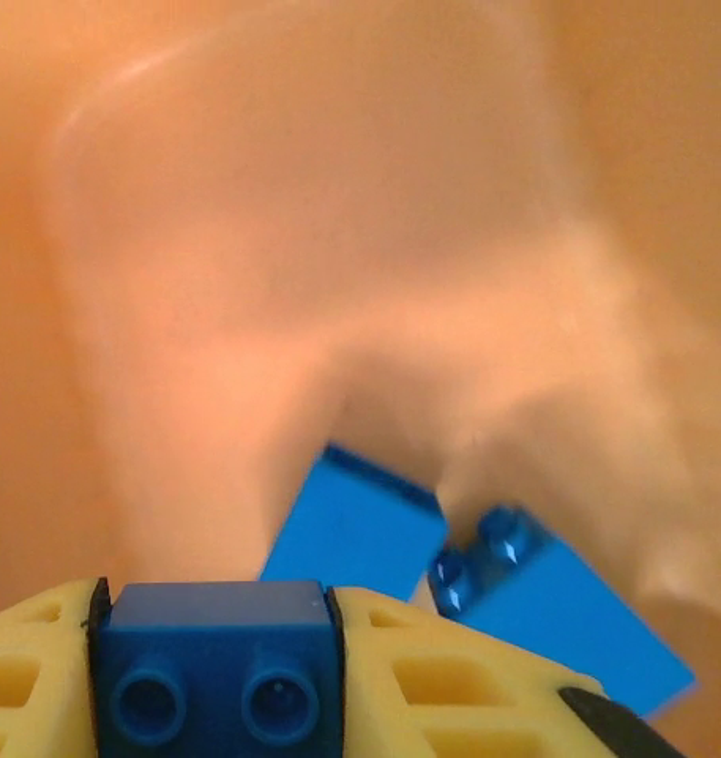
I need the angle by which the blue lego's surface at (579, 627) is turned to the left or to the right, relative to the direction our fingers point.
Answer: To the left by 15°
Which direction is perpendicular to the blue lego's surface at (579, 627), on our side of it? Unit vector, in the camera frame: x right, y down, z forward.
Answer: x=-0.01, y=0.02, z=-1.00
